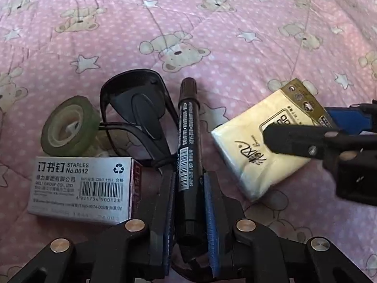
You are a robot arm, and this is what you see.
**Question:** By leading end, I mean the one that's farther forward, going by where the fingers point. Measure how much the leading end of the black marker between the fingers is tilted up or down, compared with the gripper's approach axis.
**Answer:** up by 21°

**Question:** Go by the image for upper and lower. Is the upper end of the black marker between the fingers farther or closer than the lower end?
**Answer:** farther

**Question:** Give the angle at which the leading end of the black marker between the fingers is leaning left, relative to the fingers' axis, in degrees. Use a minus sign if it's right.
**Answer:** 0

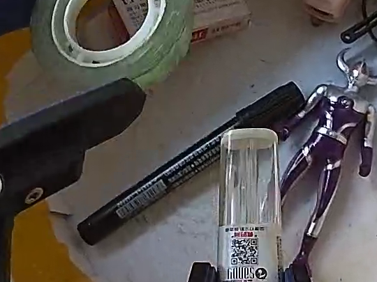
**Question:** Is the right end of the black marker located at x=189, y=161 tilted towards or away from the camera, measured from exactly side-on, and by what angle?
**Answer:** towards the camera by 3°

